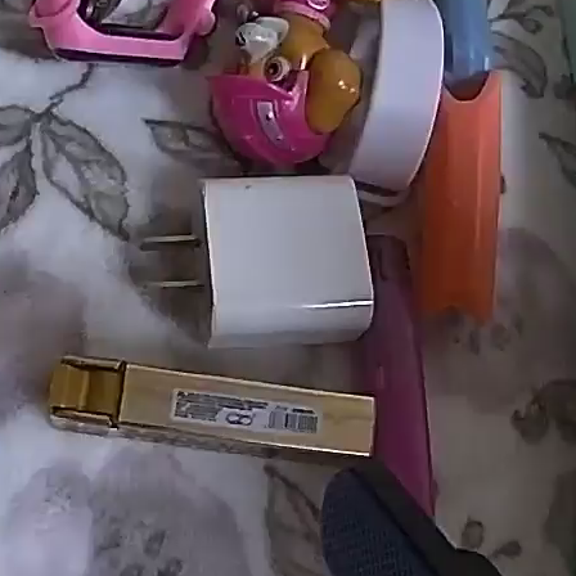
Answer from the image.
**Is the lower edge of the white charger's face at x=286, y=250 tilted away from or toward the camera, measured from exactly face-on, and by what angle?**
22 deg toward.

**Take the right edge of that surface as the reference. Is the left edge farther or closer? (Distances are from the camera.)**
Closer.

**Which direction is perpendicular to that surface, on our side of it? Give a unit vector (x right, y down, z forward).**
x=0.24, y=-0.31, z=-0.92

